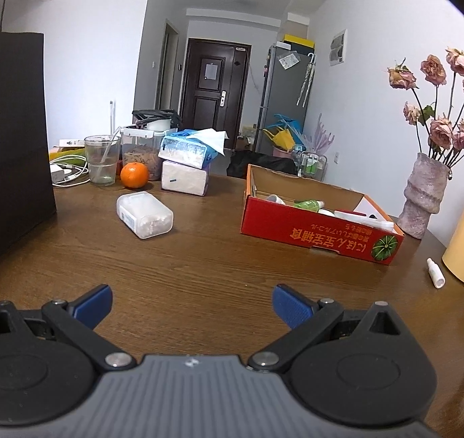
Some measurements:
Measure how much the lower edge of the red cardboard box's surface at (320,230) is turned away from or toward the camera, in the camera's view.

away by 32°

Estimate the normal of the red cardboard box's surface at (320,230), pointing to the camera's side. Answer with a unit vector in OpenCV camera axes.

x=-0.09, y=0.47, z=-0.88

